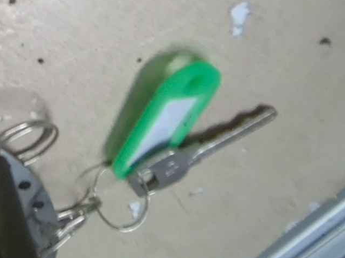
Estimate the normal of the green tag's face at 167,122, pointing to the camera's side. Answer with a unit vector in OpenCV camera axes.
x=0.54, y=0.75, z=-0.38
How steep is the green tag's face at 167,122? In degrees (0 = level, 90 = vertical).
10°
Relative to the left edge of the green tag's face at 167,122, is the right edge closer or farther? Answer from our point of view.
farther
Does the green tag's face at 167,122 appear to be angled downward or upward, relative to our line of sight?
down
